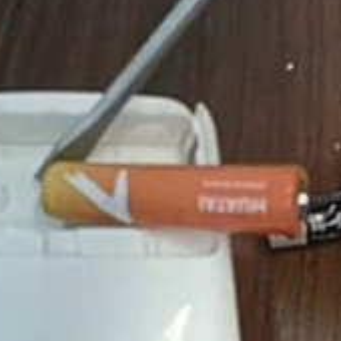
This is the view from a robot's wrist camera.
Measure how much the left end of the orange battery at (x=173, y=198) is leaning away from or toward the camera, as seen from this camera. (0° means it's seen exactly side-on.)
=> 20 degrees away
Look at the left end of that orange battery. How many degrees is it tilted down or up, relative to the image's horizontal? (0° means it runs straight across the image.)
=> 4 degrees up
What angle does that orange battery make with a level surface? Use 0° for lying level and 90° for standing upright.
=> 5 degrees
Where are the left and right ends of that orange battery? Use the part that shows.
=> (x=42, y=188) and (x=304, y=205)
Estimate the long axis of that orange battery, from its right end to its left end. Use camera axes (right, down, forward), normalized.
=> [-0.94, -0.05, 0.34]
